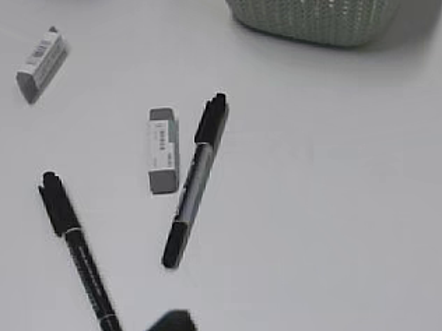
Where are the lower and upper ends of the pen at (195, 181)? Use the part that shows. (171, 269) and (219, 93)
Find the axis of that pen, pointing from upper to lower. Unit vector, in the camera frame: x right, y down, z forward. x=-0.19, y=0.76, z=-0.63
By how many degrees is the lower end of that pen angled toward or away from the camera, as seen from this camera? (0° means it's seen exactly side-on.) toward by 38°
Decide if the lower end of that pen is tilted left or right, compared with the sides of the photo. left
